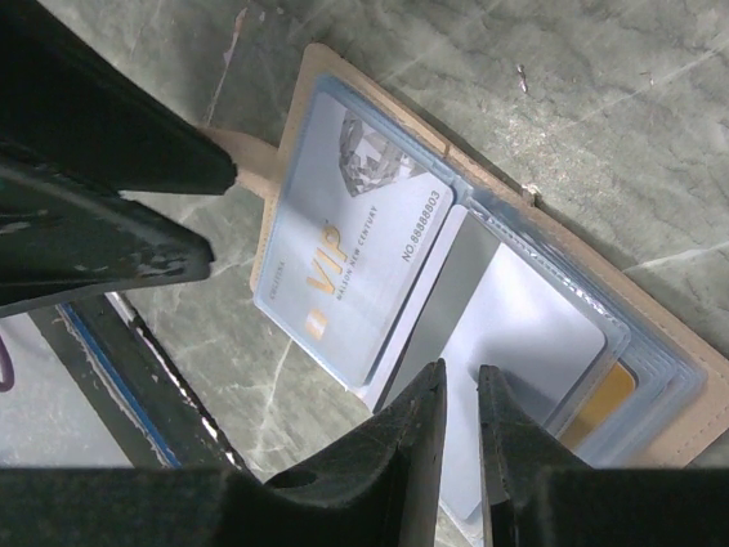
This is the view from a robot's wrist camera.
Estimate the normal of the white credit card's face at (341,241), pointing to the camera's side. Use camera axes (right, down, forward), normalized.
(-0.68, 0.26, -0.68)
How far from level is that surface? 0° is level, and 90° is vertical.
1°.
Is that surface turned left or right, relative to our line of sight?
Left.
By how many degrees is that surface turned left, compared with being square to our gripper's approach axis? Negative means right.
35
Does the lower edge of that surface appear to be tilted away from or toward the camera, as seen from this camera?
Away.
